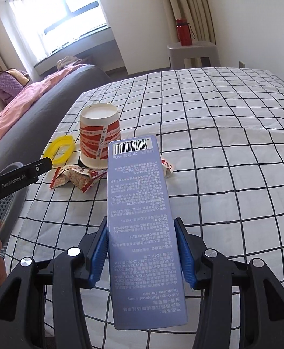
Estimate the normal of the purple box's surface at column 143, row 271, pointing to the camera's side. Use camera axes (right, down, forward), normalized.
(-0.13, -0.62, -0.77)
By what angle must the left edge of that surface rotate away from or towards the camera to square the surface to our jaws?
Turn it towards the camera by 8 degrees.
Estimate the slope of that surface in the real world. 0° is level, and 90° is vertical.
8 degrees.
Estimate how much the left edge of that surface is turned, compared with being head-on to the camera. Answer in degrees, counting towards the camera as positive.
-7
